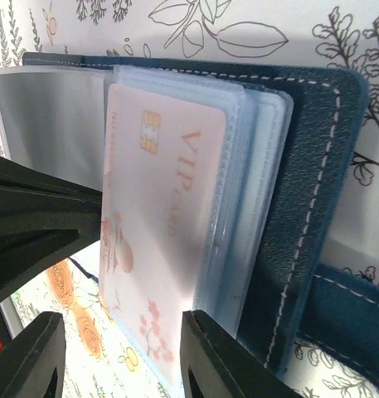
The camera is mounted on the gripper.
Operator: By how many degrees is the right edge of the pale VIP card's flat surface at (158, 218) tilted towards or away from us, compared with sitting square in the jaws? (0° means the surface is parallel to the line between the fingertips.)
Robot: 55 degrees towards us
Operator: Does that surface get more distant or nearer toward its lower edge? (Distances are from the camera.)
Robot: more distant
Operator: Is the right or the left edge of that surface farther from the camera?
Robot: the left edge
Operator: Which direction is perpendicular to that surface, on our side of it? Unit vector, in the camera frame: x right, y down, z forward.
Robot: (-0.72, 0.15, -0.68)
